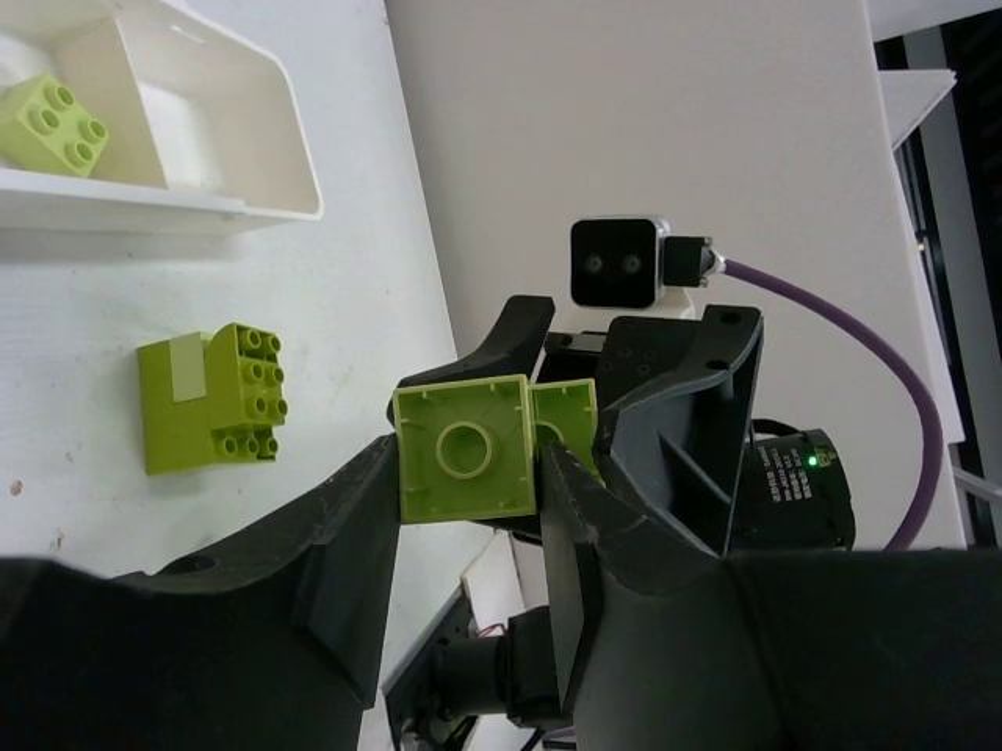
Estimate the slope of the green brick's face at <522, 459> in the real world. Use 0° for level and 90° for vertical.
77 degrees
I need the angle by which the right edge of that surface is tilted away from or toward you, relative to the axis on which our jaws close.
3 degrees toward
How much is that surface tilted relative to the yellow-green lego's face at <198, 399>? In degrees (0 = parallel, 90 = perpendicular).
14 degrees
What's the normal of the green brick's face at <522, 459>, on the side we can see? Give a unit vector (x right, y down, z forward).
[-0.06, -0.21, -0.98]
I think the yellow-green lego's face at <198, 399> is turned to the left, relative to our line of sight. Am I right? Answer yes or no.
yes
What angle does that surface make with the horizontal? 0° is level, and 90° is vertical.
90 degrees
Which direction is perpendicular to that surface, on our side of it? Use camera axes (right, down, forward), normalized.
[-0.28, -0.11, -0.96]
